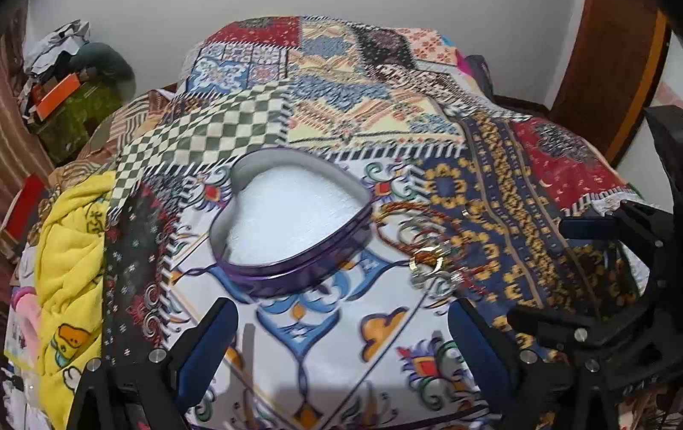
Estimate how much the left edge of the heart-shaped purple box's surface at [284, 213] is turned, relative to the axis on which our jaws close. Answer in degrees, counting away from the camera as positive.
1
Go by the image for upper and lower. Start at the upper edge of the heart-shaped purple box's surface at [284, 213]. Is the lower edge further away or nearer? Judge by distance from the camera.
Nearer
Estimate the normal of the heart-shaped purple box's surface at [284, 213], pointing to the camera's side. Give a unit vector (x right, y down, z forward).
x=-0.01, y=-0.63, z=-0.78
